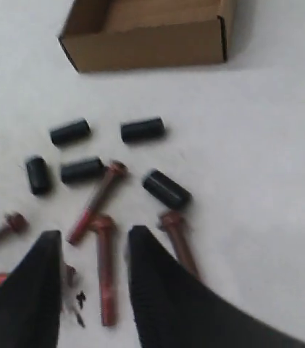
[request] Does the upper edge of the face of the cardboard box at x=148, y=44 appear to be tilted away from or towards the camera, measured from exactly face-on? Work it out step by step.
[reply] Normal (right, down, forward): (-0.20, 0.85, -0.49)
Result: Towards the camera
